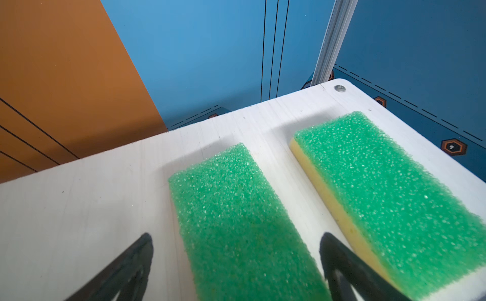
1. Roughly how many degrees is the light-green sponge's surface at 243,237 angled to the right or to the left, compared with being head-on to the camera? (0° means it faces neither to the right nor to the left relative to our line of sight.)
4 degrees to the left
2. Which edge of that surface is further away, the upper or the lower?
The upper edge
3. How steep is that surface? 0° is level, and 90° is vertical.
2 degrees
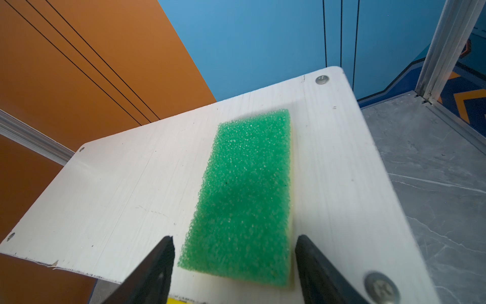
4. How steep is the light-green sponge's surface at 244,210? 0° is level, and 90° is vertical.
1 degree
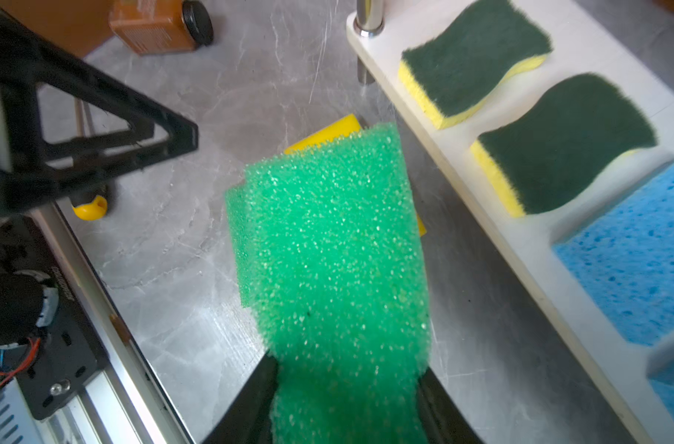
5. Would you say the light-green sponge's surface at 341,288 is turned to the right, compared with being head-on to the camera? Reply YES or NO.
NO
